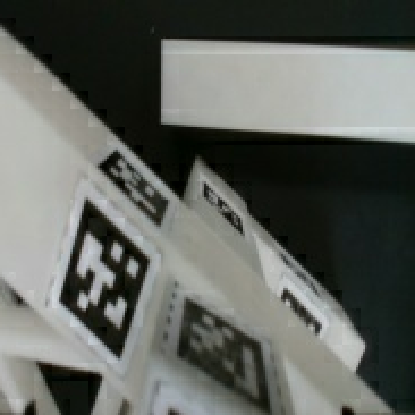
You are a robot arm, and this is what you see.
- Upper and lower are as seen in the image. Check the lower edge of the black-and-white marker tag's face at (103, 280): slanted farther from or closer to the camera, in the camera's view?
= Farther from the camera
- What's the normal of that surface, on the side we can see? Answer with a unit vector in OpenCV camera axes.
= x=-0.02, y=0.19, z=-0.98
